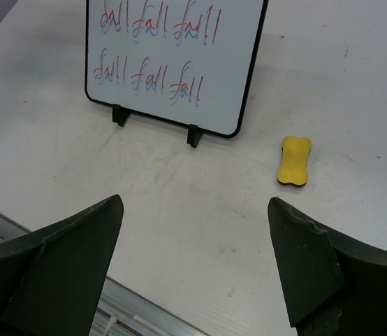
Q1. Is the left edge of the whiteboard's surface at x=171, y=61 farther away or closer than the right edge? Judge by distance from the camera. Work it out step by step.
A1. Normal (right, down, forward): x=-0.44, y=0.25, z=-0.86
Result: farther away

